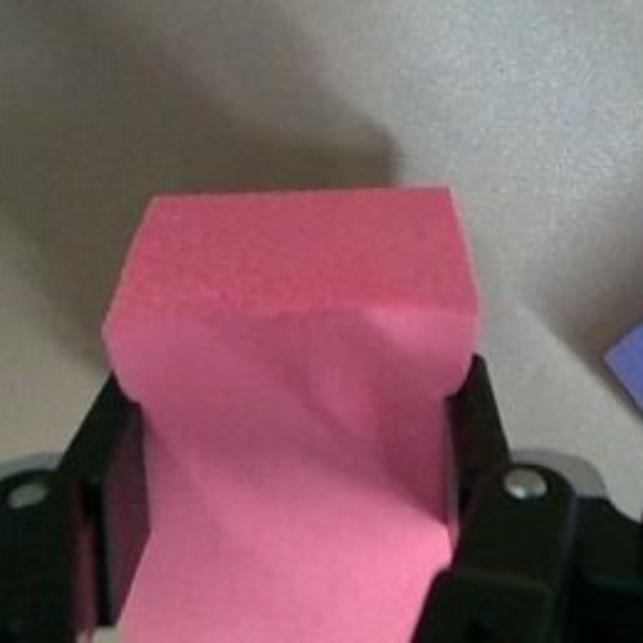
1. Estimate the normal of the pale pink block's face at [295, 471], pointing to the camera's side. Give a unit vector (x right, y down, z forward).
(-0.02, 0.47, -0.88)
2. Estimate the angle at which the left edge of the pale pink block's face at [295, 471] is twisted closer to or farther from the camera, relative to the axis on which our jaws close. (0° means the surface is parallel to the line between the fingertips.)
0 degrees.
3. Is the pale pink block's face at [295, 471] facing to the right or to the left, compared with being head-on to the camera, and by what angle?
3 degrees to the left.
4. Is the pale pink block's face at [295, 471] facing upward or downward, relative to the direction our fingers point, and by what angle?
6 degrees downward.
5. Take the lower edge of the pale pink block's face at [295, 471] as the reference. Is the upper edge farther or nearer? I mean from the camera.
Nearer.
